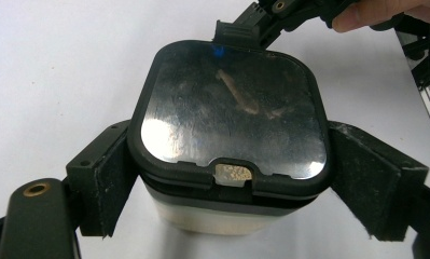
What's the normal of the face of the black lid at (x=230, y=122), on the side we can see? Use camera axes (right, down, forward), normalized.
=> x=0.10, y=-0.51, z=-0.85
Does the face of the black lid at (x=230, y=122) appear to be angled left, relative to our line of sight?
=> no
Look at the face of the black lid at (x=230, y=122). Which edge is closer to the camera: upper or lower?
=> lower
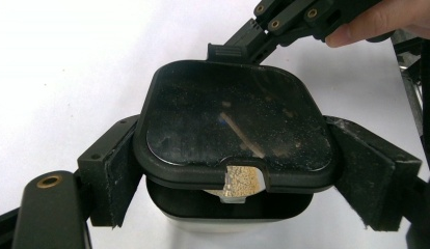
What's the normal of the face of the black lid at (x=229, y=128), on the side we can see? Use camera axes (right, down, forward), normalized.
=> x=0.09, y=-0.61, z=-0.79
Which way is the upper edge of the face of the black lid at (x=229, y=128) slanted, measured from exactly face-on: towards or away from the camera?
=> away
